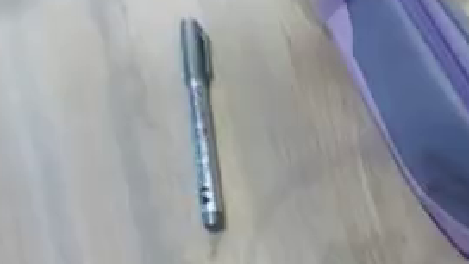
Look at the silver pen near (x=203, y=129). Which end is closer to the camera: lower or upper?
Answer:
The lower end
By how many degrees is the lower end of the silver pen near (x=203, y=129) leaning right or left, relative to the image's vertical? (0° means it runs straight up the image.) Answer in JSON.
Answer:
{"direction": "right", "degrees": 6}
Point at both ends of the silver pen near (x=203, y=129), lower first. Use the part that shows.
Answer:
(x=214, y=232) and (x=192, y=19)
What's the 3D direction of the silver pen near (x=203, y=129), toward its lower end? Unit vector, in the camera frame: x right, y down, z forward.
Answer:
[0.07, 0.86, -0.50]
